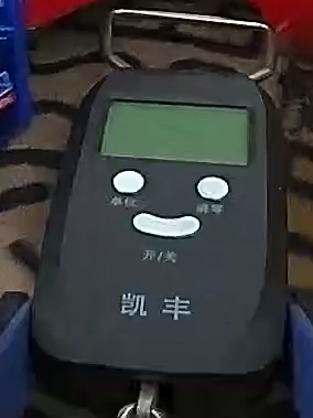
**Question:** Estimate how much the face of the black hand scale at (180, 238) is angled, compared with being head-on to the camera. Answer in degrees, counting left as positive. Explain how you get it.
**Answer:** Normal (right, down, forward): [-0.06, -0.63, -0.78]
Result: 3

